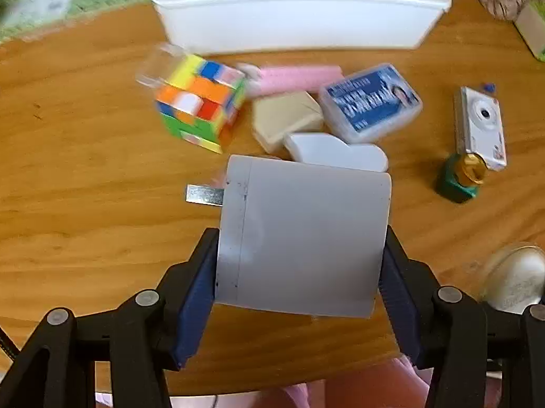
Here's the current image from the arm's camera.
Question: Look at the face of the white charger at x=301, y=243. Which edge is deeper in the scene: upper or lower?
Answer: Lower

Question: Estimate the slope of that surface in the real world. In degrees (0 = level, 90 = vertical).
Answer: 21 degrees

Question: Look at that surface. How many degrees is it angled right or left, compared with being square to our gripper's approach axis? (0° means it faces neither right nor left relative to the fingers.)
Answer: 2 degrees right

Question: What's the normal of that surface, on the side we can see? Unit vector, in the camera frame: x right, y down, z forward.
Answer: (-0.03, 0.08, -1.00)

